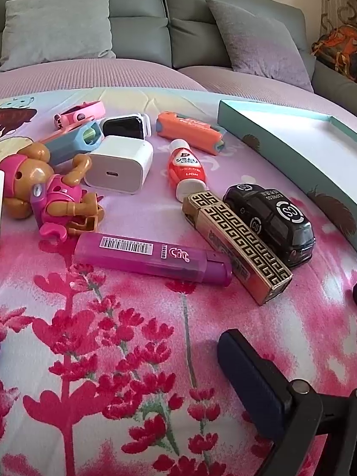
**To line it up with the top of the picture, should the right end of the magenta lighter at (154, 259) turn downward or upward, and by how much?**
Turn it 9 deg up.

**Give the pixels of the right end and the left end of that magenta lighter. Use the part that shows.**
(232, 271) and (75, 246)

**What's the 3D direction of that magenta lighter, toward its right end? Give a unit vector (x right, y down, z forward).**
[0.98, 0.15, 0.10]

